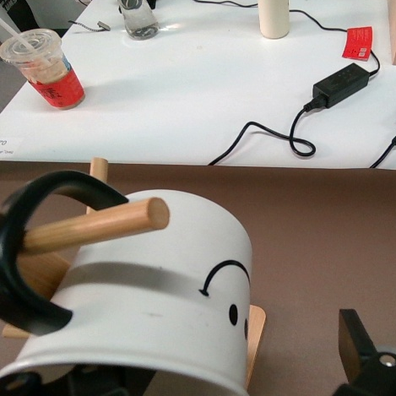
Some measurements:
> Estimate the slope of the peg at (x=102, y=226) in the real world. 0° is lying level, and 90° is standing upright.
23 deg.
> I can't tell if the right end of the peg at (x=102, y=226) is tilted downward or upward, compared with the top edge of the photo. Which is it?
Up.
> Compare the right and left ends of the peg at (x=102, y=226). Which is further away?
Left.
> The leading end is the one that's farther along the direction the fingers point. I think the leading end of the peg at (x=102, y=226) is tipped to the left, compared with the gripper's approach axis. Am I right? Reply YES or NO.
YES
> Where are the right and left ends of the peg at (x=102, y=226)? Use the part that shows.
(x=169, y=210) and (x=21, y=245)
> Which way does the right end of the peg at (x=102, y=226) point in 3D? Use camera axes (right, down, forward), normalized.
(0.80, -0.20, -0.57)
